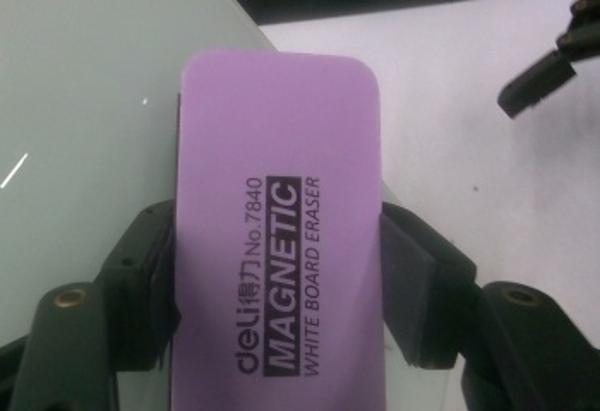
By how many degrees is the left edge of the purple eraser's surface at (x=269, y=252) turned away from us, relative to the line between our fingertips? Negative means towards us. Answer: -6
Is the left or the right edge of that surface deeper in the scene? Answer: The right edge
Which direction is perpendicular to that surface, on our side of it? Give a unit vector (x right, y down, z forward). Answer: (0.26, -0.11, -0.96)
